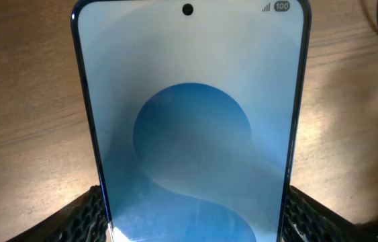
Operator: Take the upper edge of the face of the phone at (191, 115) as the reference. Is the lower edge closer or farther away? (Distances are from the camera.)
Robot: farther away
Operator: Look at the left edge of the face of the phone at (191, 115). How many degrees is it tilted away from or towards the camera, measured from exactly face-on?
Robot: 0°
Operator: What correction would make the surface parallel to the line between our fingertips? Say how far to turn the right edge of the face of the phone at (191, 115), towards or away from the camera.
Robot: turn it 1° towards the camera
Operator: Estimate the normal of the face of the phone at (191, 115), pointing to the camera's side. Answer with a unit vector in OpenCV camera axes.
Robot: x=-0.01, y=0.30, z=-0.95
